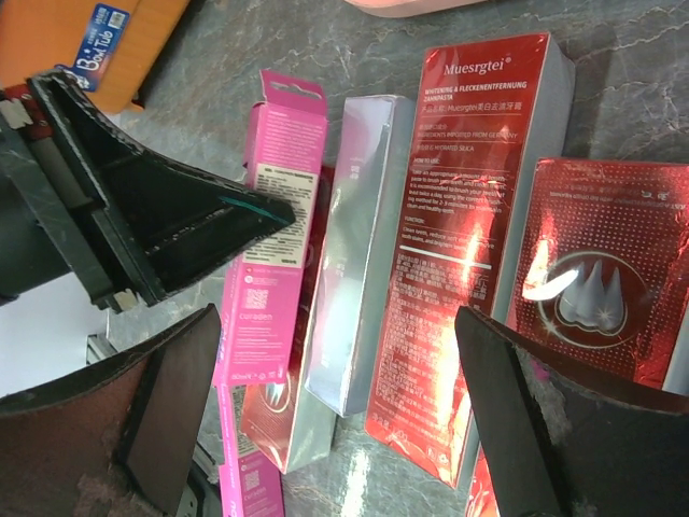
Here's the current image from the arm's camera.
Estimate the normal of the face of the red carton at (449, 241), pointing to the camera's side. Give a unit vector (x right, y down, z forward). [-0.69, 0.00, -0.73]
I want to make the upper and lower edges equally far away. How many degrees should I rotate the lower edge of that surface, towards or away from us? Turn it away from us by 2 degrees.
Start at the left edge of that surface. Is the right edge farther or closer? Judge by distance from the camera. Closer.
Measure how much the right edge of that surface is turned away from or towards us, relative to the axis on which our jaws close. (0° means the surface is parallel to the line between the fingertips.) Towards us by 44 degrees.
